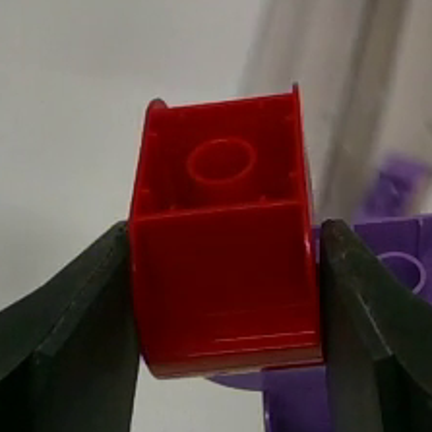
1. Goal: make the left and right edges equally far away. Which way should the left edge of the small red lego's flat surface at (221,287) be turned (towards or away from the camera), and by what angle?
Turn it towards the camera by 5°
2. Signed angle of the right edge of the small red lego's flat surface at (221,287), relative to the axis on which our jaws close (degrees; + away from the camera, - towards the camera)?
-1
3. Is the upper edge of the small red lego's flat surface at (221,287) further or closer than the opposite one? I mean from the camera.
Closer
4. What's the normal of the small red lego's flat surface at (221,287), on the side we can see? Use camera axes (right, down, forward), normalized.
(-0.09, 0.24, -0.97)
